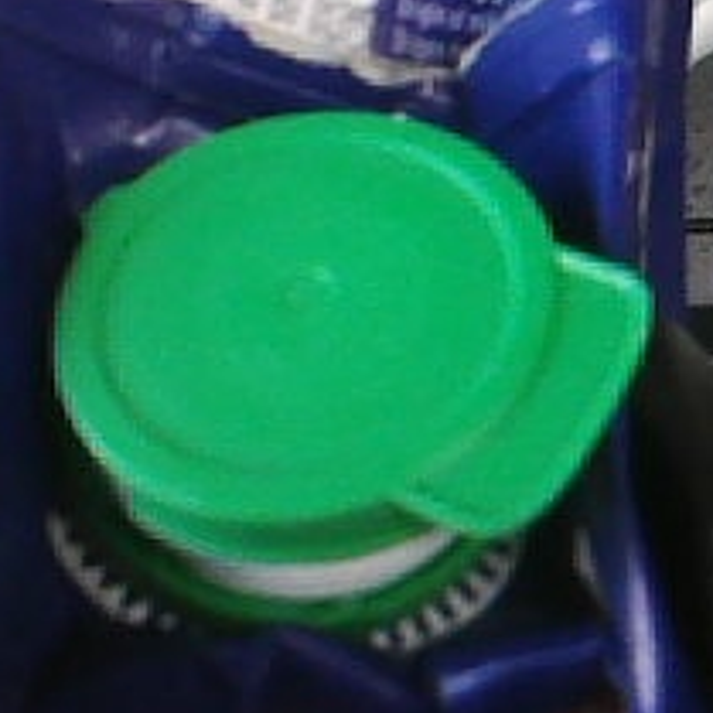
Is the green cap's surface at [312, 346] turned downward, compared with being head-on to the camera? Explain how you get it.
Normal (right, down, forward): (-0.03, -0.45, -0.89)
Result: Nope
